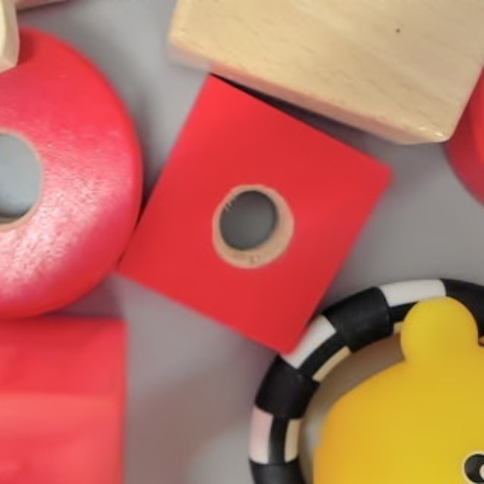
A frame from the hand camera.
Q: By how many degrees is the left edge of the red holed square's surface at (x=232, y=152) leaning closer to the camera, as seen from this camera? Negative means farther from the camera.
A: 6
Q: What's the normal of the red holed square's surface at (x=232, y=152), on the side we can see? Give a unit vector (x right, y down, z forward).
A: [0.13, 0.13, -0.98]
